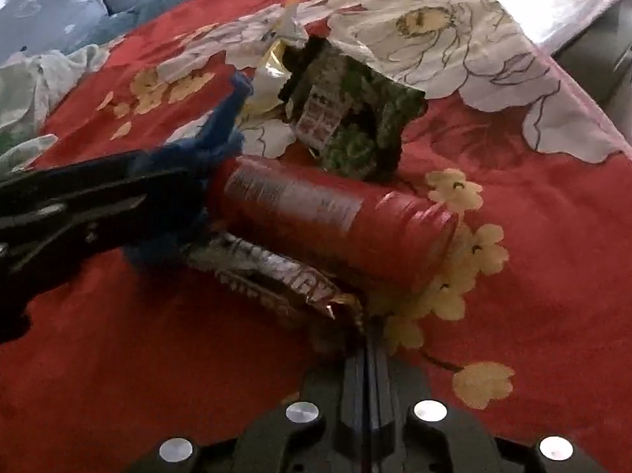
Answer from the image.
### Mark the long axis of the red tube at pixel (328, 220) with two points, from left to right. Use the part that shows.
(210, 181) and (446, 259)

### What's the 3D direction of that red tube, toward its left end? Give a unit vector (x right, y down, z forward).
(-0.85, -0.30, 0.43)

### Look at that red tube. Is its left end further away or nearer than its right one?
Further away.

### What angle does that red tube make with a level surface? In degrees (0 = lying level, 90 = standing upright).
7 deg.

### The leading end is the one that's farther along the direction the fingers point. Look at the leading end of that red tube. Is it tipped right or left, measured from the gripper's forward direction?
Left.

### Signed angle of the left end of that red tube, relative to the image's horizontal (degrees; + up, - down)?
18

